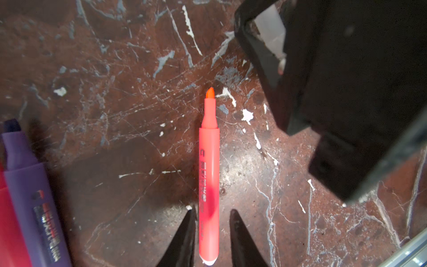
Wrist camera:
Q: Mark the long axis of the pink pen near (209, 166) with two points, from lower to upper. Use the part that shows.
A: (208, 265) and (209, 87)
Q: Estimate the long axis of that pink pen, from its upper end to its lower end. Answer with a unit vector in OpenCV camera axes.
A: x=0.00, y=1.00, z=0.06
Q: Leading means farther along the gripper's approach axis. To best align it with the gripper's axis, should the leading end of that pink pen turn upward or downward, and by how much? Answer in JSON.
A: {"turn": "down", "degrees": 67}
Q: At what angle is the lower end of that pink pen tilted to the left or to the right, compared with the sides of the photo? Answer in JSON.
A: {"direction": "none", "degrees": 0}
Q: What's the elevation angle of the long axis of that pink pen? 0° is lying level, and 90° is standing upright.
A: 3 deg.
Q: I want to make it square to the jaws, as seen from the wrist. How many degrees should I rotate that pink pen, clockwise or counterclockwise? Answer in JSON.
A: {"turn": "none", "degrees": 0}
